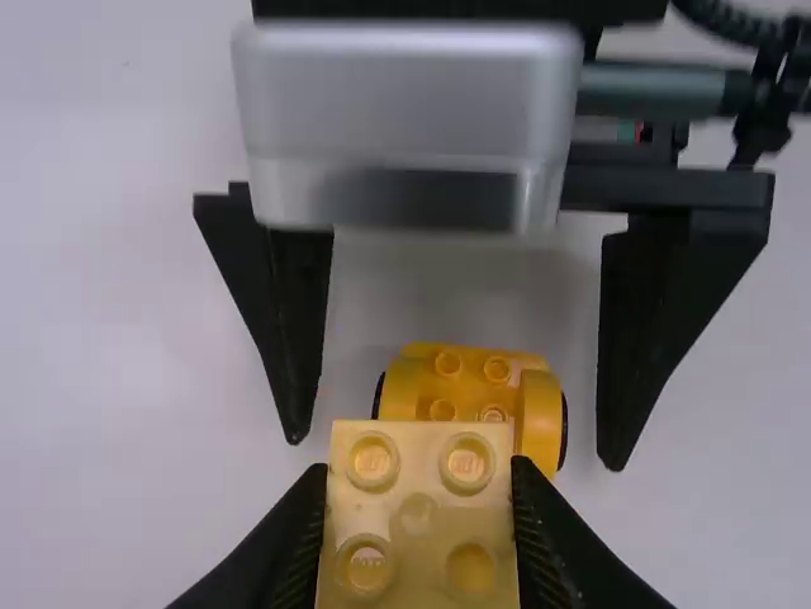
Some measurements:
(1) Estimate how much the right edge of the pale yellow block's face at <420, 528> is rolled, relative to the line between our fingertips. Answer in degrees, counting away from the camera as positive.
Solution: -3
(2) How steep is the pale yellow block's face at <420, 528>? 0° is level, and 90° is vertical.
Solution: 3 degrees
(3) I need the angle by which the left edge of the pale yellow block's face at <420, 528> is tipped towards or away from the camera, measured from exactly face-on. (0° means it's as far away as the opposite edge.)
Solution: away by 3 degrees
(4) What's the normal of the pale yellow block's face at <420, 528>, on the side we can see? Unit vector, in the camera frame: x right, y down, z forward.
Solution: (-0.08, -0.43, -0.90)
